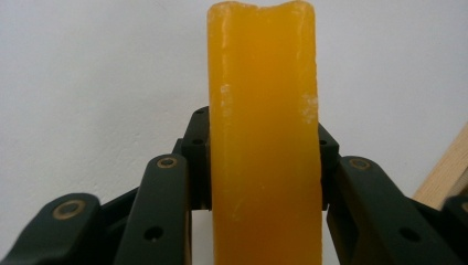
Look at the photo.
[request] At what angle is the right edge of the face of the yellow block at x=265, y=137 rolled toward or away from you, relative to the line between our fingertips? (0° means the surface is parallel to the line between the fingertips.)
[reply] Away from me by 2°.
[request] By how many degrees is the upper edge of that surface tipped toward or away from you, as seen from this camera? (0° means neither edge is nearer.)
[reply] Toward me by 3°.
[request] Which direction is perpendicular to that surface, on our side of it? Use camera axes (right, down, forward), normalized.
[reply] (0.03, 0.03, -1.00)
